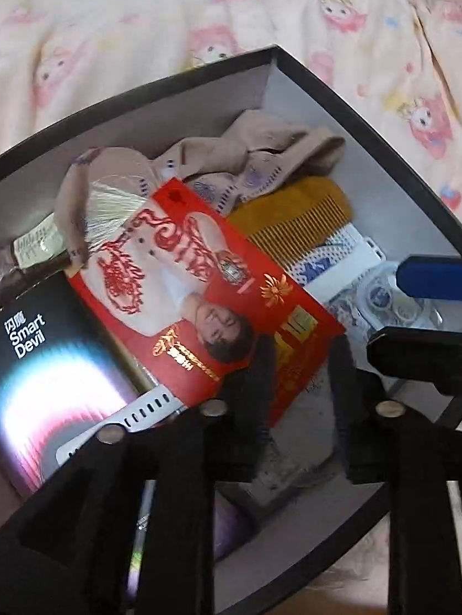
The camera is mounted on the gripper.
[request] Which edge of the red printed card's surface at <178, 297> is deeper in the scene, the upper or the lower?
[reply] upper
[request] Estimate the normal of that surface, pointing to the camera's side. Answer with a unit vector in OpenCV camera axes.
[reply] [-0.02, -0.15, -0.99]
